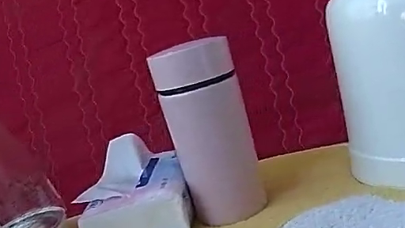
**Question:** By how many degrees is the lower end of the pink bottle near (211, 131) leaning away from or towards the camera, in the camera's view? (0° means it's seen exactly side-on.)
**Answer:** away from the camera by 16 degrees

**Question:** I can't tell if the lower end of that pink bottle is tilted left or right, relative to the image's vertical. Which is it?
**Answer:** right

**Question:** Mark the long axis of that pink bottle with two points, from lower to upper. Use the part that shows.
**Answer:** (238, 221) and (184, 43)

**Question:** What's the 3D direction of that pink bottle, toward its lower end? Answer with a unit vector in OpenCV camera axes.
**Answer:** (0.29, 0.93, 0.22)

